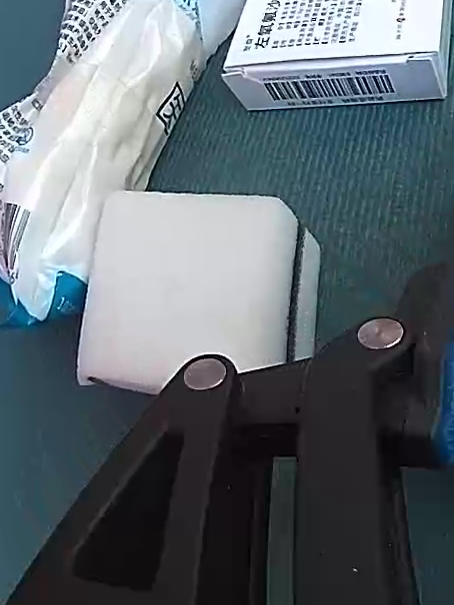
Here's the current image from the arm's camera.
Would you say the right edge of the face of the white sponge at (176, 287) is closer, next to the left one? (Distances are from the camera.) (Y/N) Y
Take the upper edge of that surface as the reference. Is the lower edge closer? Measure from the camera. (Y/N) Y
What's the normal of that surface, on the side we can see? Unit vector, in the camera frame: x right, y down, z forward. x=-0.46, y=-0.24, z=-0.86
